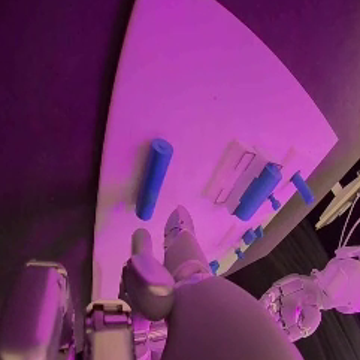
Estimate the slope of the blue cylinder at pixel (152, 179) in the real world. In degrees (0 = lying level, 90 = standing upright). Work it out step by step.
Ends: lower (141, 219); upper (165, 140)
Axis, upper to lower (right, down, forward): [-0.37, 0.74, 0.55]
Up: [0.48, 0.65, -0.59]
Result: 1 deg
